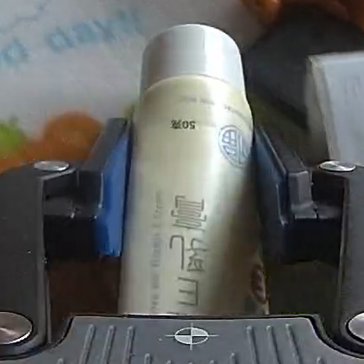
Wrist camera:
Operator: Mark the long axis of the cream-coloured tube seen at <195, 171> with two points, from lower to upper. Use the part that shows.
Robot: <193, 317> and <196, 24>
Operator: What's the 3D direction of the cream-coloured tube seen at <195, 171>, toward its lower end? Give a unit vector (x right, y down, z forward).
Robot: (-0.02, 0.85, -0.53)
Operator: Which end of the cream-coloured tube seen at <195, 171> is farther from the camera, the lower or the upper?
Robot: Upper
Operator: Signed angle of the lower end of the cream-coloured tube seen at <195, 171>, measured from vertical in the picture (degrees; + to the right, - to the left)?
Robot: -1
